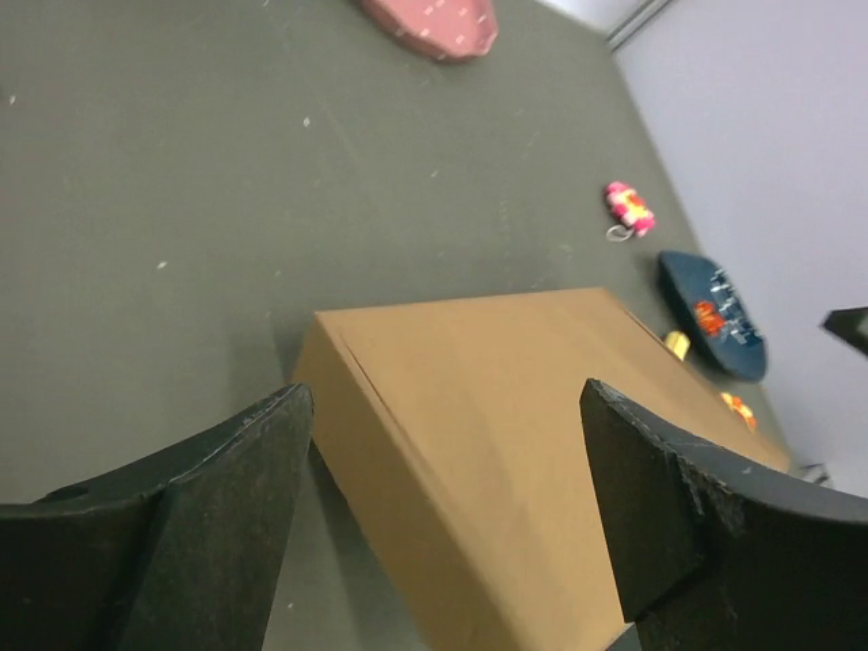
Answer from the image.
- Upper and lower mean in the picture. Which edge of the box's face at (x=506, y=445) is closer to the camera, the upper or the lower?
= the lower edge
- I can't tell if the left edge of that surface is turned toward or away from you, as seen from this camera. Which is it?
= toward me
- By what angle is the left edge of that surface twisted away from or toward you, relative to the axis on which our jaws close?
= toward me by 28°
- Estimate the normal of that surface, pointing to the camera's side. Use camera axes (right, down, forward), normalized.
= (0.44, -0.67, -0.59)
